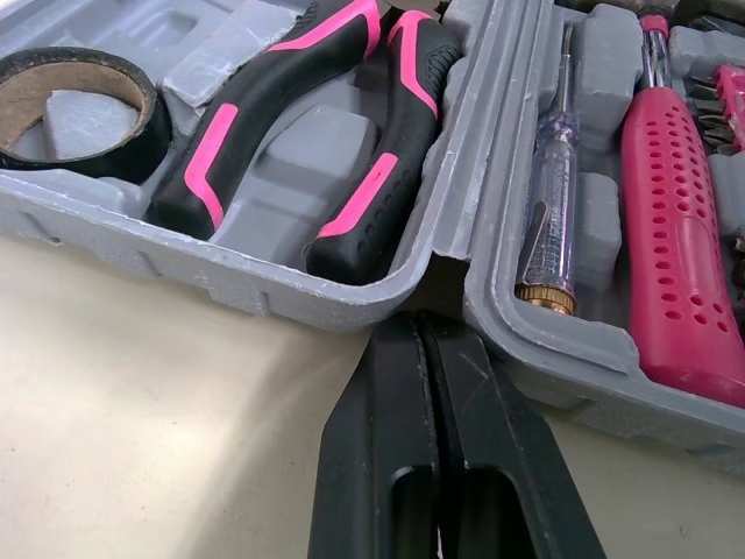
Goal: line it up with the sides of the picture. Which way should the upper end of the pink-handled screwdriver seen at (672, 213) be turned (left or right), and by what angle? turn it 8 deg right
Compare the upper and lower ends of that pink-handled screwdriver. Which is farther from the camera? upper
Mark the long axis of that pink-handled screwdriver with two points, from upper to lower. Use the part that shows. (645, 16) and (698, 405)
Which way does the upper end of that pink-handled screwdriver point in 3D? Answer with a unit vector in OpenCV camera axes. (0.27, -0.78, 0.56)
